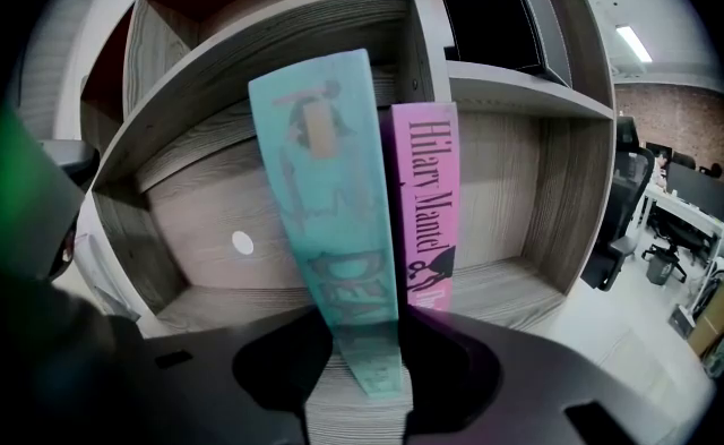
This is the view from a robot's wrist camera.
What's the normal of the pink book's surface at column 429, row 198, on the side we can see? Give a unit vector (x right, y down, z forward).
[0.01, 0.40, -0.92]

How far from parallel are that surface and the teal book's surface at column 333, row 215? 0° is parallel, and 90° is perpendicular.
5°

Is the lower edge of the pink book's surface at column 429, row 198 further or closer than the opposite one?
further

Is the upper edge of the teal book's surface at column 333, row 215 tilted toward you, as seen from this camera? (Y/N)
Y

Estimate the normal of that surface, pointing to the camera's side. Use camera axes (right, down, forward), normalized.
[-0.05, 0.36, -0.93]

